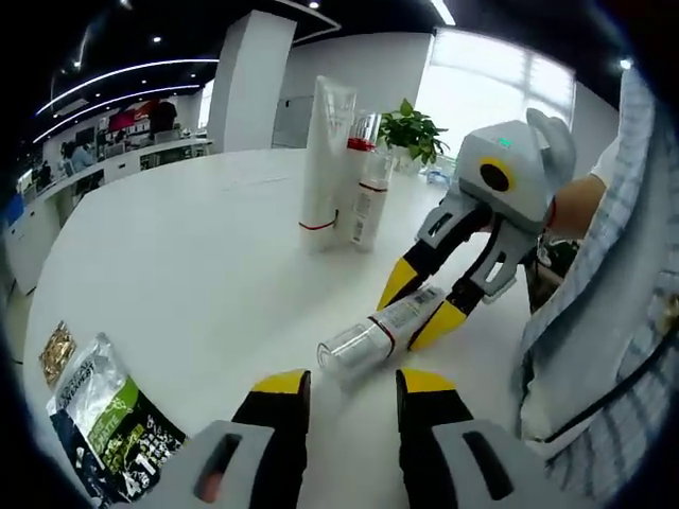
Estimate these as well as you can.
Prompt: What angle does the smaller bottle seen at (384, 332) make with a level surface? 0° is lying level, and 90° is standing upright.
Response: 3 degrees

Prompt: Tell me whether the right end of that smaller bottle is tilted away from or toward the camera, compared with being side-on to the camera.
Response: Away from the camera

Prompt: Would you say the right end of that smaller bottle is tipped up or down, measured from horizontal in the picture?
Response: Up

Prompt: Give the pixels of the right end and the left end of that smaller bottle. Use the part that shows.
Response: (441, 288) and (324, 373)

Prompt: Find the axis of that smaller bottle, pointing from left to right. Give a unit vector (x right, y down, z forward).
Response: x=0.76, y=-0.26, z=0.59

